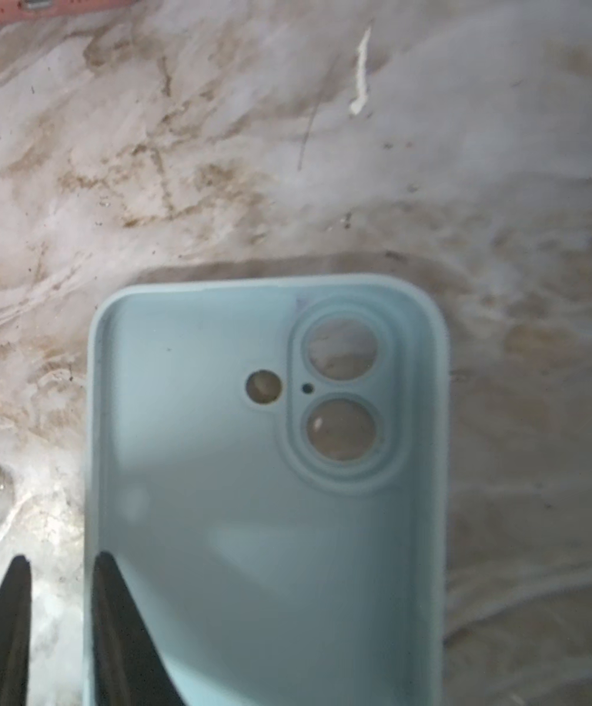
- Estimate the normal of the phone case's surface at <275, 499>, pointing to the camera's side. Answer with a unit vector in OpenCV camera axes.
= x=0.16, y=-0.01, z=-0.99
